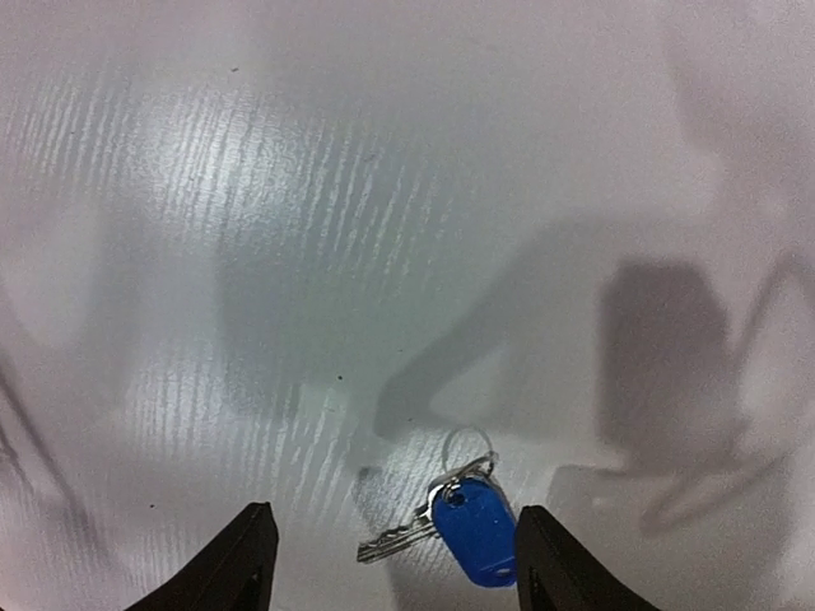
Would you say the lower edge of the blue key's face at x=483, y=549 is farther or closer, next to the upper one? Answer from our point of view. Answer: Farther
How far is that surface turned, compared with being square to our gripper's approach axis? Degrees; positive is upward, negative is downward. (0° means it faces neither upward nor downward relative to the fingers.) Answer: 13
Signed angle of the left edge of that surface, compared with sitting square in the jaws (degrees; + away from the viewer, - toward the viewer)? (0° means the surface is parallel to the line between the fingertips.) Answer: 4
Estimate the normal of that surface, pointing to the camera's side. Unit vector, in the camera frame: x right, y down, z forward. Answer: (-0.05, 0.21, -0.98)
